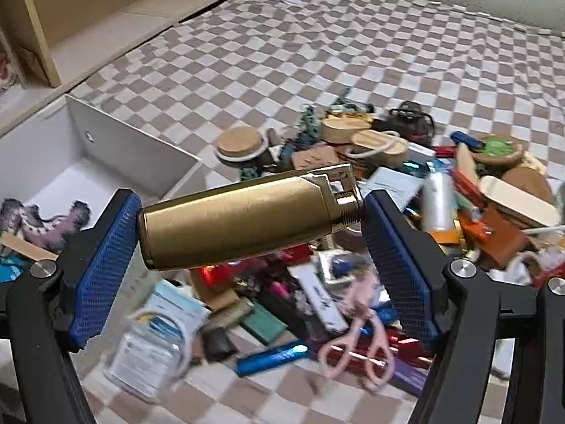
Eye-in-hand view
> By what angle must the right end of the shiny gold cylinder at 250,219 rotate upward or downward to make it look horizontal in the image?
Turn it down by 15 degrees.
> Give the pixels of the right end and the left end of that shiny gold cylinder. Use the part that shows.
358,187 and 140,244
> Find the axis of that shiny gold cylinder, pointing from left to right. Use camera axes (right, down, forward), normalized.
x=0.95, y=-0.27, z=0.16
